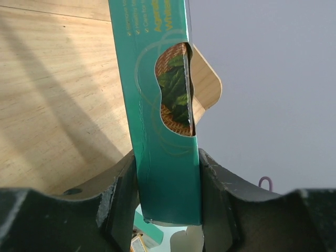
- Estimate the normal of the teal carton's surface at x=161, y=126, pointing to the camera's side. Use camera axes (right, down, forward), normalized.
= x=-0.23, y=0.17, z=-0.96
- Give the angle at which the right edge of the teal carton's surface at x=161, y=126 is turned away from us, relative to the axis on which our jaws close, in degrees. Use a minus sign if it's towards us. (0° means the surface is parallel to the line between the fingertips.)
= -12
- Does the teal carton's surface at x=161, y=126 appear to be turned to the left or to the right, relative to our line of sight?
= Left
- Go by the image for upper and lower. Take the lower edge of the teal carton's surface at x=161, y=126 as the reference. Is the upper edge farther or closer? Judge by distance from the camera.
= Closer
